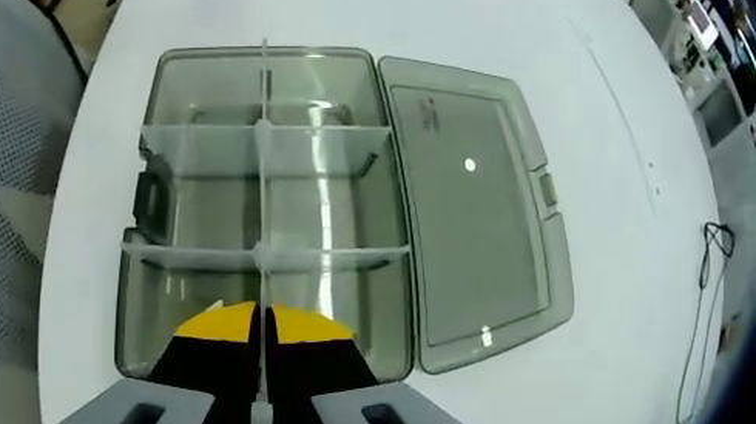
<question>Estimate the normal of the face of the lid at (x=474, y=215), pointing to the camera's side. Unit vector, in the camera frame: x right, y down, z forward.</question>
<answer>x=0.35, y=-0.28, z=-0.89</answer>
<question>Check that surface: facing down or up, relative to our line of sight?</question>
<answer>Up</answer>
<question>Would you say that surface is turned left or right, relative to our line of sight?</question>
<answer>Right</answer>
